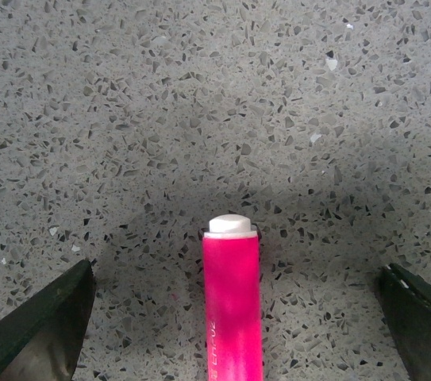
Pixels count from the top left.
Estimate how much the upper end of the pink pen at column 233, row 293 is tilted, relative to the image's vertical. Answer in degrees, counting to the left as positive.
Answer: 2
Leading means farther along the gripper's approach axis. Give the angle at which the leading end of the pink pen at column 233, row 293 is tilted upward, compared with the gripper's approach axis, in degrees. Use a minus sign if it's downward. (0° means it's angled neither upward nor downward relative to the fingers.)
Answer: 60
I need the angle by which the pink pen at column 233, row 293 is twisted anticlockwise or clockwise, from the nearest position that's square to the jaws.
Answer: 4° anticlockwise
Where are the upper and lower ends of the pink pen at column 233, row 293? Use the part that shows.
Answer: column 230, row 214 and column 236, row 380
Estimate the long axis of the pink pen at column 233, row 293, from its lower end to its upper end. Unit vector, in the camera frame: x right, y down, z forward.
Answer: x=-0.04, y=-1.00, z=0.01
